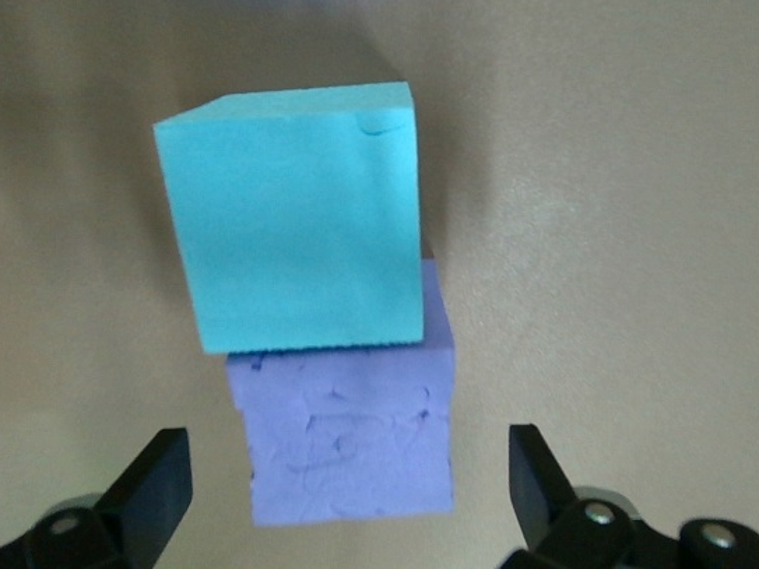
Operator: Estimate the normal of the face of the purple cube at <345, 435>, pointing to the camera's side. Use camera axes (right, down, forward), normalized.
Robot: [-0.02, 0.37, -0.93]
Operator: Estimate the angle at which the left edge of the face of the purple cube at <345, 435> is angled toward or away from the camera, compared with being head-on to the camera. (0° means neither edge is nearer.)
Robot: Away by 5 degrees
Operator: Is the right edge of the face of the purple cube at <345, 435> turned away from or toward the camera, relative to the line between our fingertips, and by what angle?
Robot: Toward by 1 degree
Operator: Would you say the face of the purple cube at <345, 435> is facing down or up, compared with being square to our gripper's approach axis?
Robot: Down
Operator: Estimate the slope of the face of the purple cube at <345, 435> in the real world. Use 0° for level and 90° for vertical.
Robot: 4 degrees
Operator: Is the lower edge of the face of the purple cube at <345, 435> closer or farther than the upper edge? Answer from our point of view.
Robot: Farther
